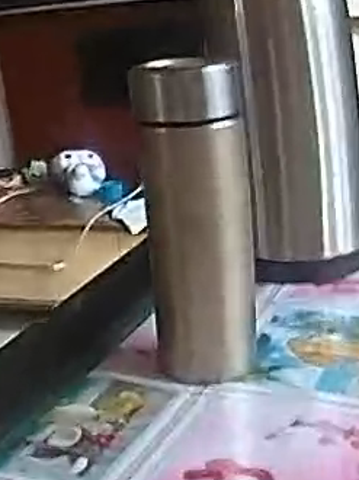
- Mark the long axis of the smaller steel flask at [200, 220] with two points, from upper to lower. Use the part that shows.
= [176, 58] and [214, 384]
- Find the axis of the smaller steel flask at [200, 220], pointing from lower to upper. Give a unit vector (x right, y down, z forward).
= [-0.10, -0.96, -0.26]
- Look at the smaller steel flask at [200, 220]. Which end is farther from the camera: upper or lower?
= the lower end
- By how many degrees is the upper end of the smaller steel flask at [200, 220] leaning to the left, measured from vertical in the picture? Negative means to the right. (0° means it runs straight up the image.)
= 7
